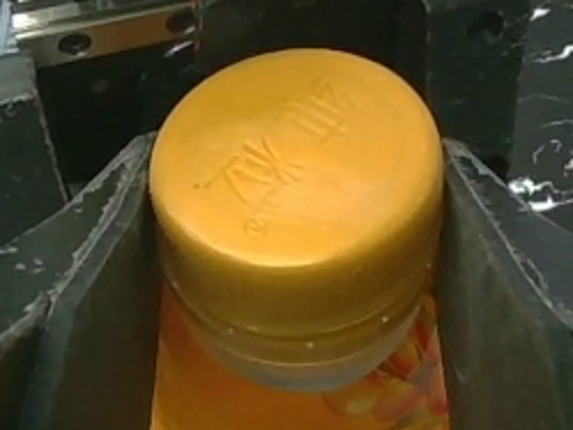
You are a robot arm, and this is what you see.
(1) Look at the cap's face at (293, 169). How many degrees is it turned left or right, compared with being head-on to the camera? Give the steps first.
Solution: Normal (right, down, forward): [-0.08, -0.57, -0.82]
Result: left by 5 deg
